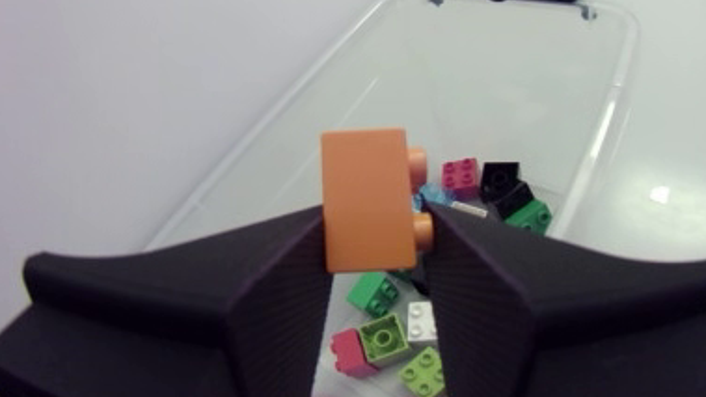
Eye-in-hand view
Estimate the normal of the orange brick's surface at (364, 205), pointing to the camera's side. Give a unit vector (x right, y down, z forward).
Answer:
(0.01, -0.06, -1.00)
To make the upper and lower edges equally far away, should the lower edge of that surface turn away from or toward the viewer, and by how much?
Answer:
turn it 2 degrees away from the viewer
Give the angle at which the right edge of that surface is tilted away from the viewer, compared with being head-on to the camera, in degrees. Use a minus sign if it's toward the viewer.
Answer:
2
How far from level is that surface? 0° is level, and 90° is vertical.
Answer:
39 degrees
